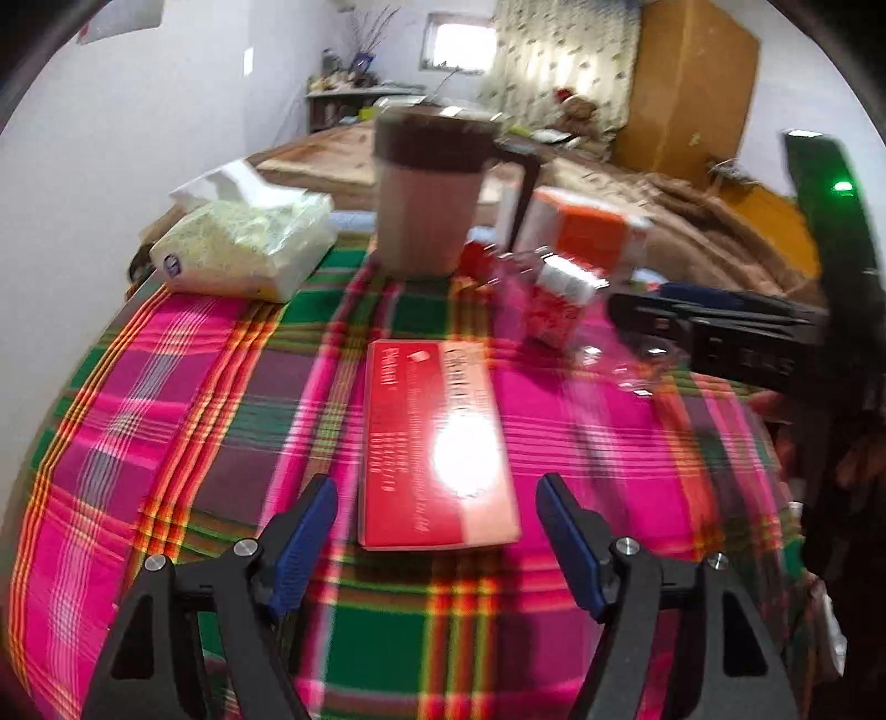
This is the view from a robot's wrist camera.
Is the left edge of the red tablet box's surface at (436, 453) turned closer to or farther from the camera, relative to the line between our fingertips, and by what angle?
6° closer.
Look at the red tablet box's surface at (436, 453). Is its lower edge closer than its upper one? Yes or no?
Yes.
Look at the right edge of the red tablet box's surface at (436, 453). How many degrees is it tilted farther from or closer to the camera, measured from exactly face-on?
8° farther.
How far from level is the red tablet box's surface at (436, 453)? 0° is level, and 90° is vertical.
1°.
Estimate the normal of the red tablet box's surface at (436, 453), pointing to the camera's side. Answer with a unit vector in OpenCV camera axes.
x=0.13, y=-0.70, z=-0.70
